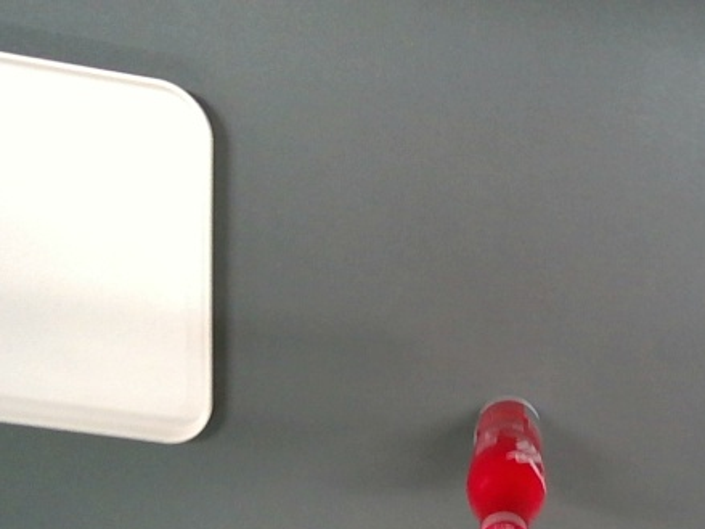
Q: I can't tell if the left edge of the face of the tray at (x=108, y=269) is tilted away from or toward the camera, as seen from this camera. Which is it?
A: away from the camera
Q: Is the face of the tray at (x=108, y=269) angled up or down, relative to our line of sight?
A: down
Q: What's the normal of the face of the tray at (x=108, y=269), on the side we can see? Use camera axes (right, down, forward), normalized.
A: (-0.23, 0.12, -0.97)
